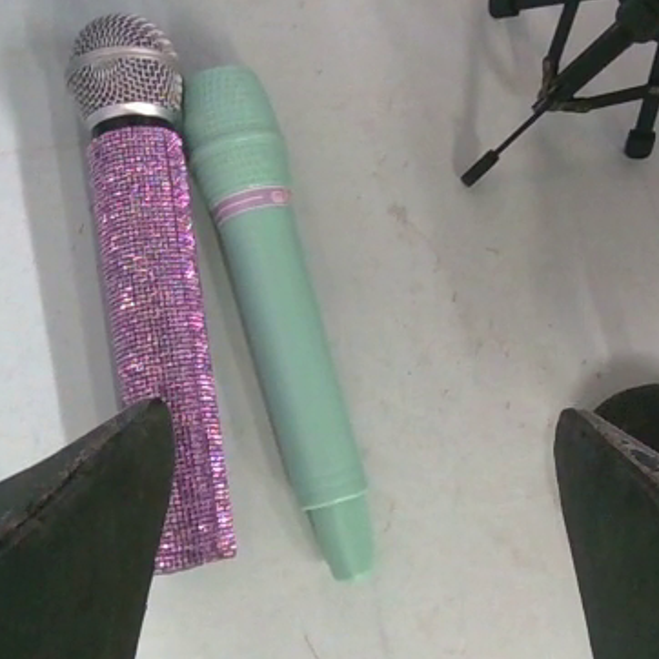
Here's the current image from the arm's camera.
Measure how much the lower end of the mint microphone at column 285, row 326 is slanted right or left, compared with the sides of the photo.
Right by 16 deg

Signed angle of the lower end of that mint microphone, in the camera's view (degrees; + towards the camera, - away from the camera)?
6

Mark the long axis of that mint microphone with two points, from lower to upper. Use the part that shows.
column 356, row 579 and column 213, row 68

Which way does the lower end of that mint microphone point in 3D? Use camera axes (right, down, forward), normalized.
[0.27, 0.96, -0.08]

